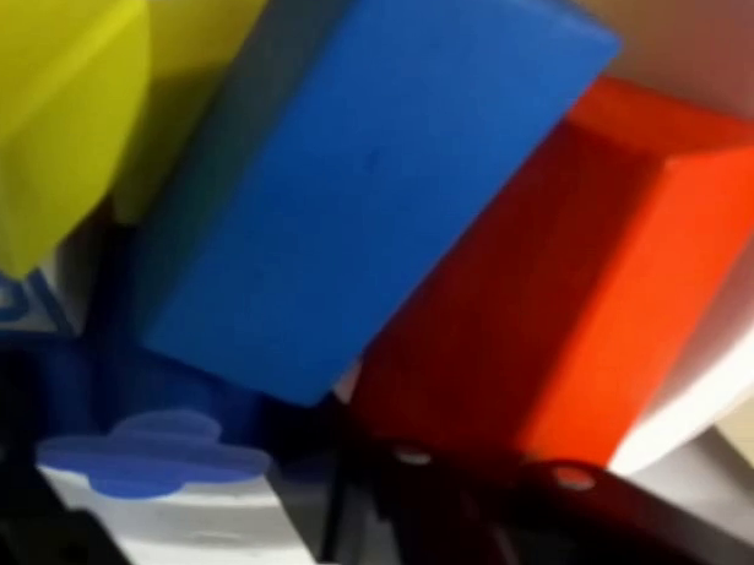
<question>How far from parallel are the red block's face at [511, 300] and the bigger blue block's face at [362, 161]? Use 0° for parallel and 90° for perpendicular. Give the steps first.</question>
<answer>Normal (right, down, forward): (-0.64, -0.01, -0.77)
Other normal: (0.22, 0.59, -0.78)
Result: 63°</answer>
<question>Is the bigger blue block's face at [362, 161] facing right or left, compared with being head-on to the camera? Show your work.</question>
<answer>Normal (right, down, forward): (0.22, 0.59, -0.78)
Result: right</answer>
